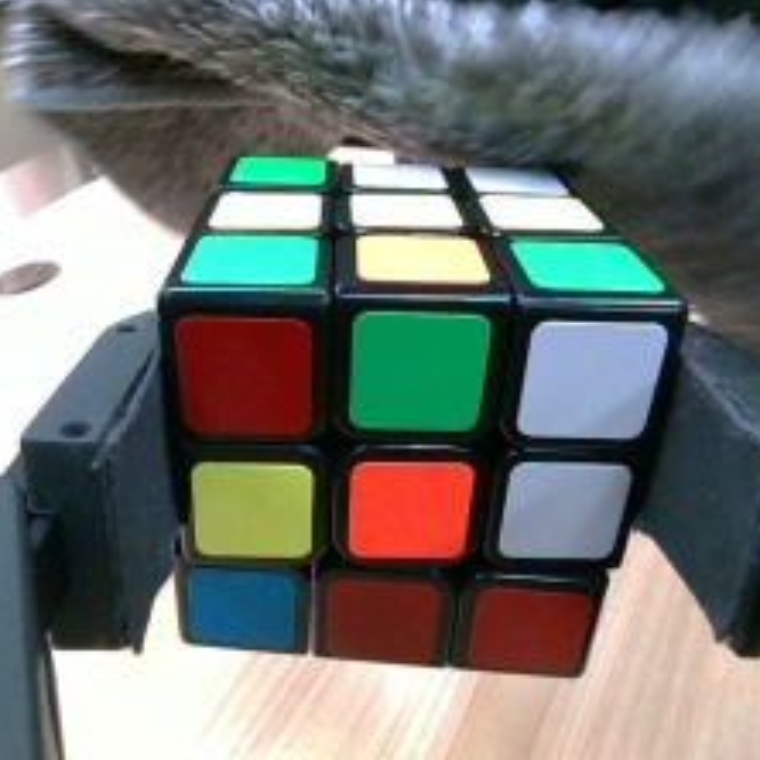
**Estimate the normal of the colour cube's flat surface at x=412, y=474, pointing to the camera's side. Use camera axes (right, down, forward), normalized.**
[0.00, 0.44, -0.90]

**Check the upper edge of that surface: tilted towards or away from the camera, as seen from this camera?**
towards the camera

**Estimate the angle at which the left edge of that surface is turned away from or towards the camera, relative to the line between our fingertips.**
away from the camera by 4°

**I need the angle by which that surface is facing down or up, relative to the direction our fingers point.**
down by 6°

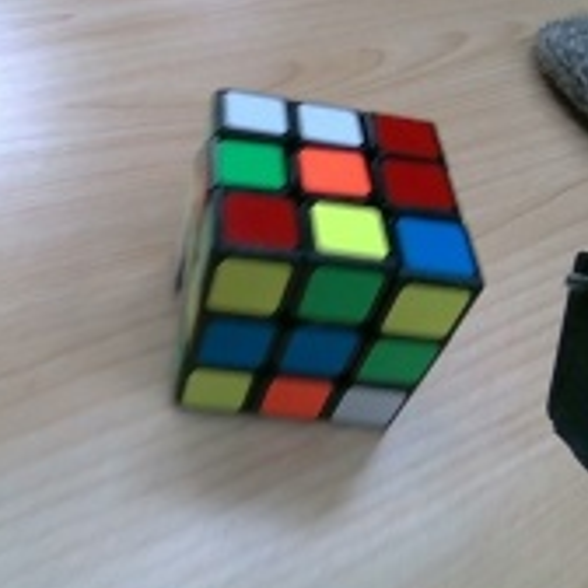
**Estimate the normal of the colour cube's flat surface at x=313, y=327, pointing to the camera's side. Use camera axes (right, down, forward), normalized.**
[0.06, 0.71, -0.70]

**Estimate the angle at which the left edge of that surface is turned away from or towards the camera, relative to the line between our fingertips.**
away from the camera by 4°

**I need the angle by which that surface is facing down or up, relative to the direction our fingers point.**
down by 27°

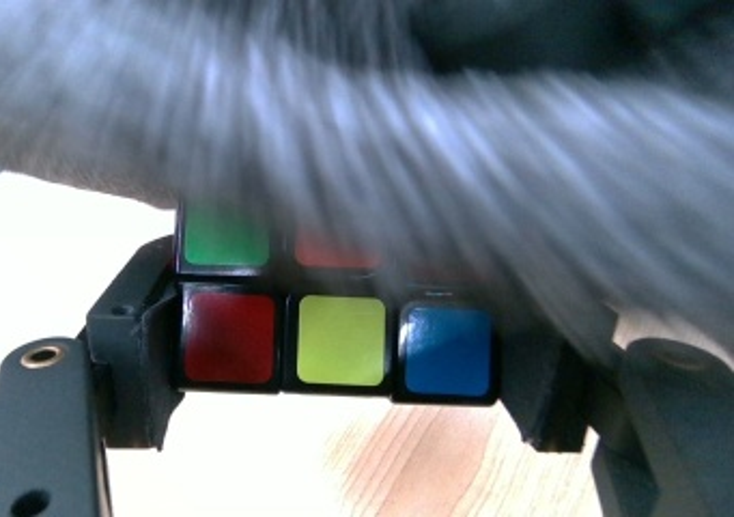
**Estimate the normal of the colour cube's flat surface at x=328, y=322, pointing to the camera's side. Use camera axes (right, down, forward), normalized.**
[0.13, 0.06, -0.99]

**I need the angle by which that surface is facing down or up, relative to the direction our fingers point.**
up by 14°

